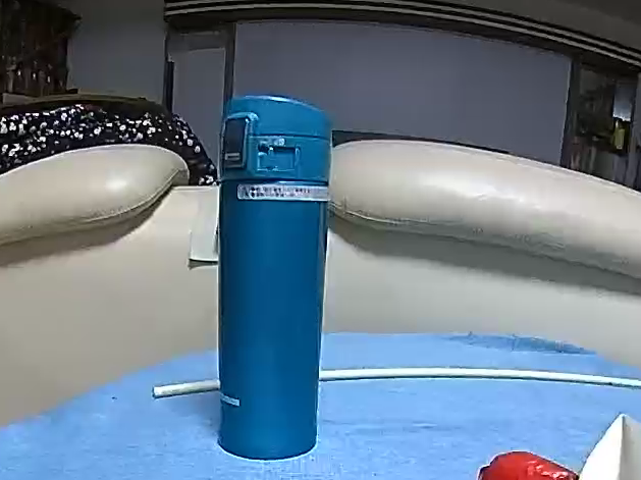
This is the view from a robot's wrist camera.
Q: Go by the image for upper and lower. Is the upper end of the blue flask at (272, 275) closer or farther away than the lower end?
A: Closer.
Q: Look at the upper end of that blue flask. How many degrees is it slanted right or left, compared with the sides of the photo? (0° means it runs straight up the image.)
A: 1° right.
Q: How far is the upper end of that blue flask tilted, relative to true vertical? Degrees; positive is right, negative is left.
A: -1
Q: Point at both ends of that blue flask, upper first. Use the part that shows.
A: (278, 95) and (269, 460)
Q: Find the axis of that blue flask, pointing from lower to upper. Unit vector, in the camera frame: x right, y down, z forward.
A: (0.05, -0.99, -0.13)
